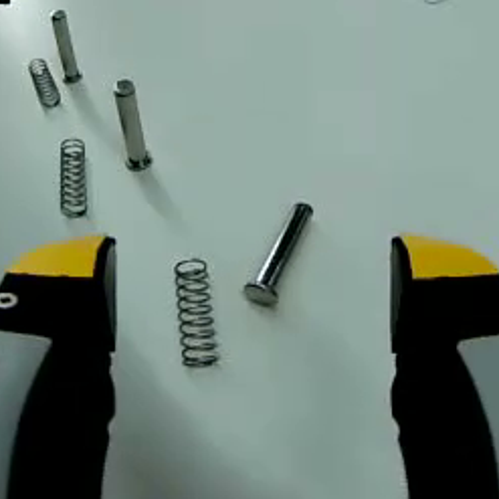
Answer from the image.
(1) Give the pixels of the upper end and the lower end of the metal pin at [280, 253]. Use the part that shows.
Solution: [304, 203] and [255, 302]
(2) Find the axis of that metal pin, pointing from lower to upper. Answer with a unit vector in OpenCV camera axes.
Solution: [0.40, -0.73, 0.55]
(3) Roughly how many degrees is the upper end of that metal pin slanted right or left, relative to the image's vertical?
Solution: right by 27 deg
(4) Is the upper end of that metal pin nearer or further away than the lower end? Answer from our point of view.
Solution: further away
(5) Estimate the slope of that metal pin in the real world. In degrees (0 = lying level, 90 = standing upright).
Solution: 6 deg
